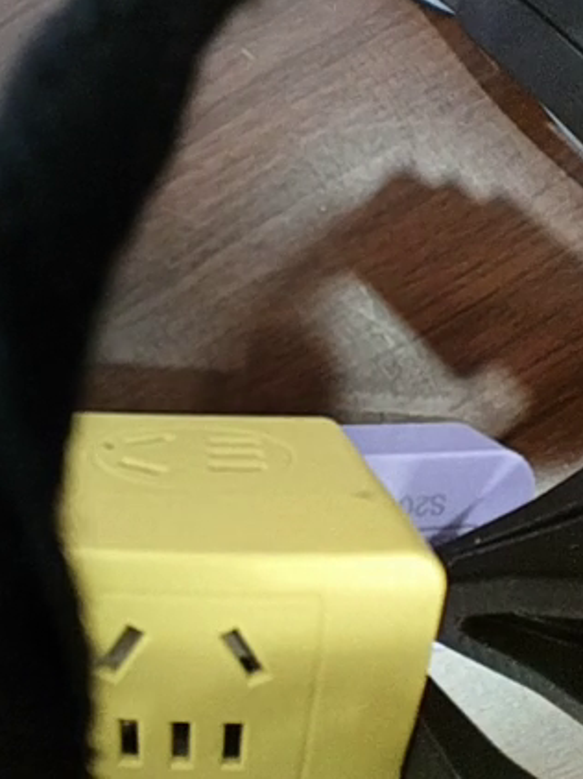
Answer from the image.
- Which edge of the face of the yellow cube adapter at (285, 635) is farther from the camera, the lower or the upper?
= Lower
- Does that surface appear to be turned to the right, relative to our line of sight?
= Yes
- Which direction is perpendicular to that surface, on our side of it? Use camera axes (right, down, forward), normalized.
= (0.16, 0.13, -0.98)
